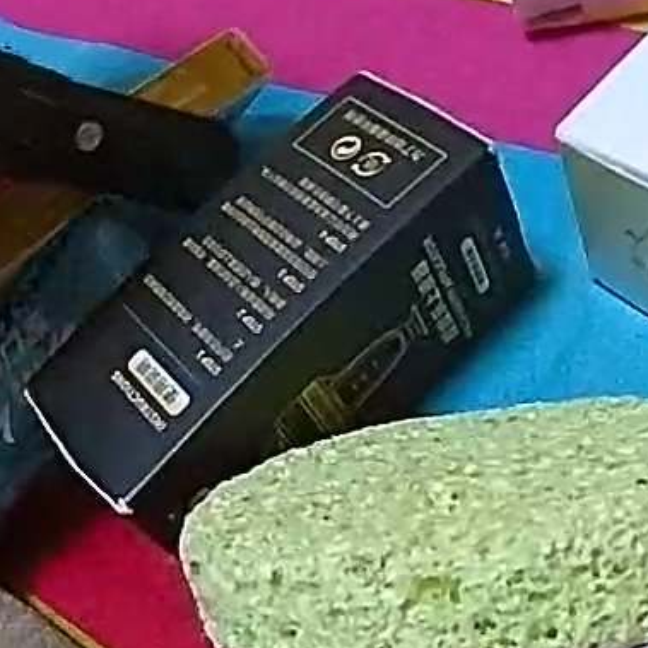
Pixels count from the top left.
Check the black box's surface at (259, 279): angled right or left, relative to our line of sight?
left

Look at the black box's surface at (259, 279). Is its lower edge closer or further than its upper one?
closer

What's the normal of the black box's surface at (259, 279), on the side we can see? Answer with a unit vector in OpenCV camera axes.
(-0.37, -0.55, -0.75)

